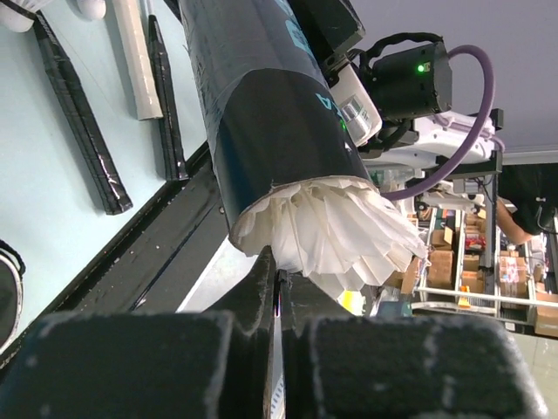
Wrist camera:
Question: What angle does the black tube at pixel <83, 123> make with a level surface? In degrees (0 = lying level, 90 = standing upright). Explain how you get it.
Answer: Ends: lower <121, 213>; upper <34, 12>
Axis, upper to lower (right, down, forward): (0.23, 0.91, 0.36)
Up: (0.84, 0.02, -0.54)
Result: 1 degree

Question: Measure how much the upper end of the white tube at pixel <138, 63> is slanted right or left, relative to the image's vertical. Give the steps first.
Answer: Ends: upper <125, 0>; lower <149, 119>
Result: 12 degrees left

